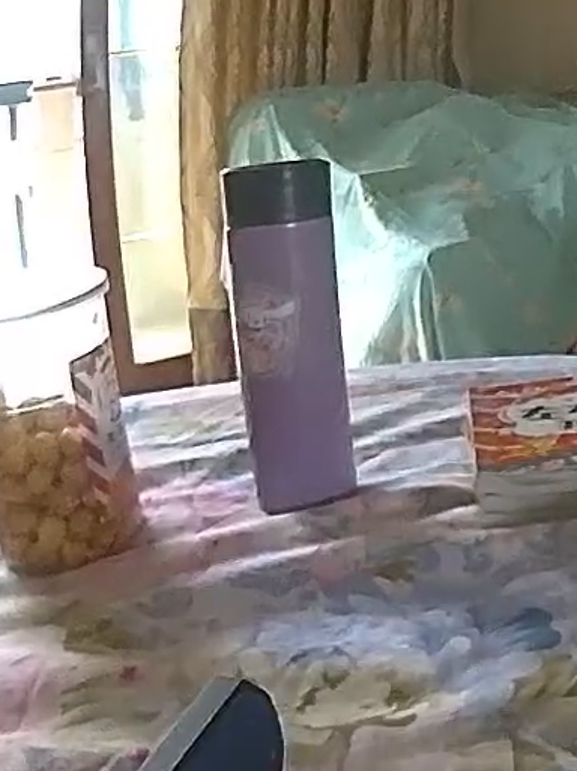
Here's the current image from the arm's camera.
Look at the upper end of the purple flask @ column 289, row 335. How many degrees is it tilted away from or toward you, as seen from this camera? toward by 11 degrees
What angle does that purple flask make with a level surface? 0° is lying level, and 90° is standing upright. 88 degrees
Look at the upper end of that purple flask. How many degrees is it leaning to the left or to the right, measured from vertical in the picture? left by 7 degrees
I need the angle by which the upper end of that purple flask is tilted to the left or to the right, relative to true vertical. 0 degrees
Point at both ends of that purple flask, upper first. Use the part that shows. column 273, row 162 and column 314, row 507
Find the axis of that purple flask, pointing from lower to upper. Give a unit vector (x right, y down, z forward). (-0.14, -0.96, -0.23)
